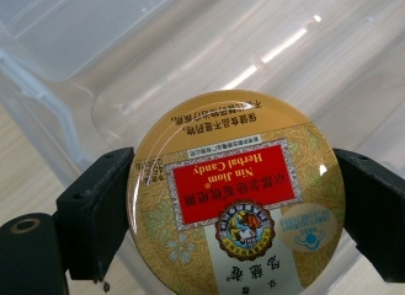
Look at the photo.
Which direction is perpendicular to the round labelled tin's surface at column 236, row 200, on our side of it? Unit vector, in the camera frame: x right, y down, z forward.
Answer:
x=0.01, y=-0.15, z=-0.99
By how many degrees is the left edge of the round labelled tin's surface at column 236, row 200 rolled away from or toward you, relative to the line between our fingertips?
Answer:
Toward me by 2°.
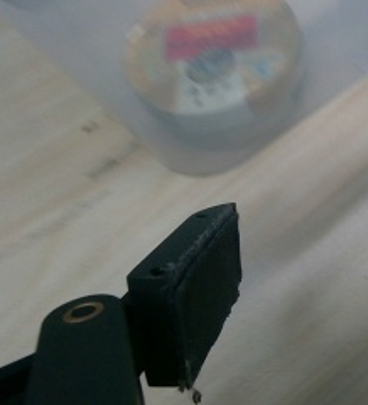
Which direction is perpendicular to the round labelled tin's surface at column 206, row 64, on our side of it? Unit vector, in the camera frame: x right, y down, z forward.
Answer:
x=-0.41, y=-0.35, z=-0.84
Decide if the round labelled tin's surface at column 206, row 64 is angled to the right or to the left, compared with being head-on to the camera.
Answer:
To the left.
